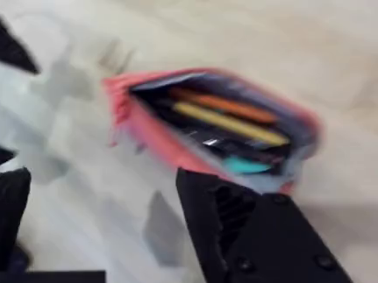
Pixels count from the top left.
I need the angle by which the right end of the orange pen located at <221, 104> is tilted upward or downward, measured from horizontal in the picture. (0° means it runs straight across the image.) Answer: 15 degrees down.
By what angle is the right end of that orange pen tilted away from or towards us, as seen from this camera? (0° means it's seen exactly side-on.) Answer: 3 degrees towards.
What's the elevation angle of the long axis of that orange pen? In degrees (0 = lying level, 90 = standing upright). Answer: 8 degrees.
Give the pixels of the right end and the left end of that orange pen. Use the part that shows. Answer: <277, 119> and <169, 91>
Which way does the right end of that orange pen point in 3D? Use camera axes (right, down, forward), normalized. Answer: [0.95, 0.31, -0.10]
